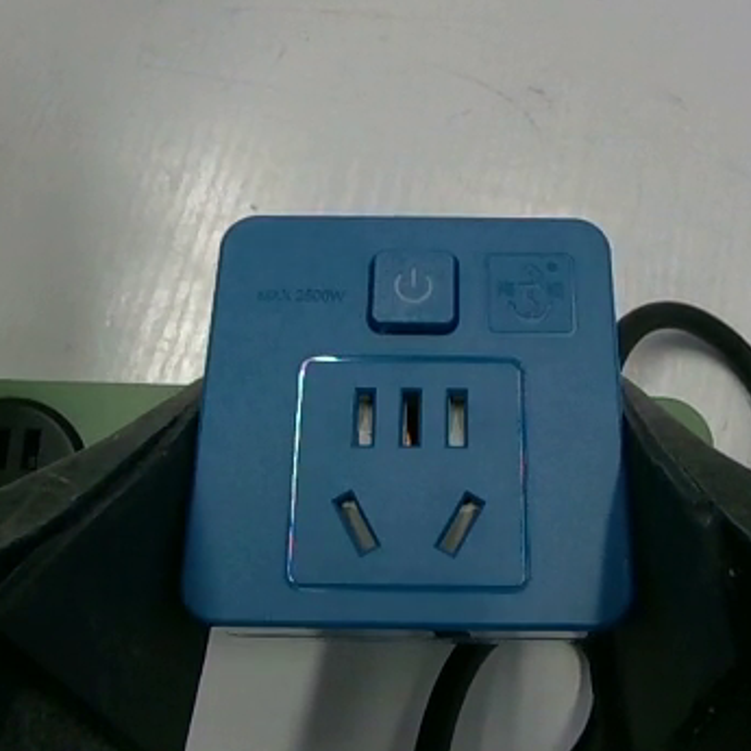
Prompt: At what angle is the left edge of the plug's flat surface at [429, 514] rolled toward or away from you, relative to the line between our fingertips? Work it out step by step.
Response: Normal (right, down, forward): (-0.07, -0.24, -0.97)
Line between the fingertips: (1.00, 0.01, -0.09)
Result: 1 degree toward me

